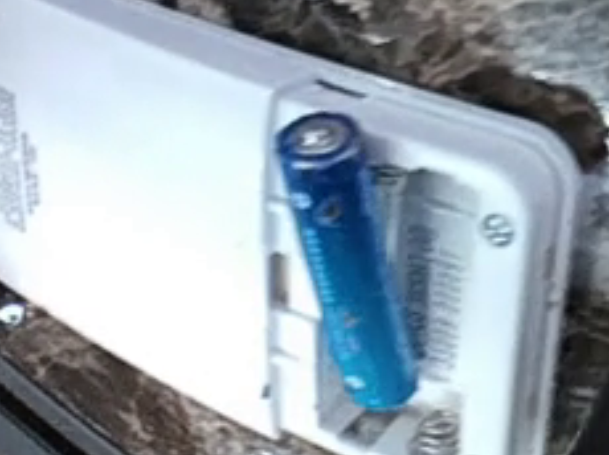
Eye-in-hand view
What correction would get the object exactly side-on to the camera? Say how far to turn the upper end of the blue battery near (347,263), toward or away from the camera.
turn it 32° away from the camera
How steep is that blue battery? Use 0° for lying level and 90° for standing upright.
9°
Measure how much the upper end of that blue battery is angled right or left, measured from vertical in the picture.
15° left
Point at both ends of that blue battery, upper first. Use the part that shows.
(311,114) and (390,409)
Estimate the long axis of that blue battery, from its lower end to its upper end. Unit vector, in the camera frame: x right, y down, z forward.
[-0.21, -0.85, -0.47]
